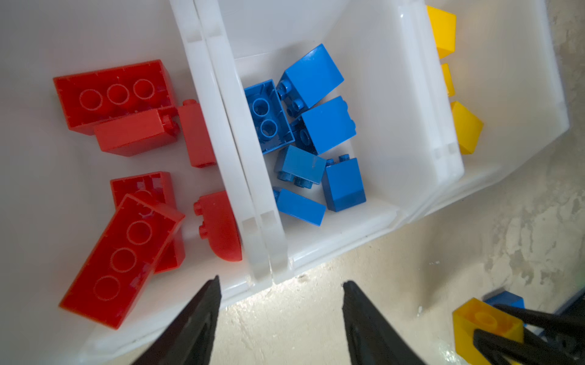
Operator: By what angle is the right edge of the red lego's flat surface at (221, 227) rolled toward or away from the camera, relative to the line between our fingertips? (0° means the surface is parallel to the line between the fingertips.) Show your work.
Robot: Normal (right, down, forward): [0.18, 0.04, -0.98]
Line between the fingertips: [1.00, 0.00, 0.06]
Result: 7° away
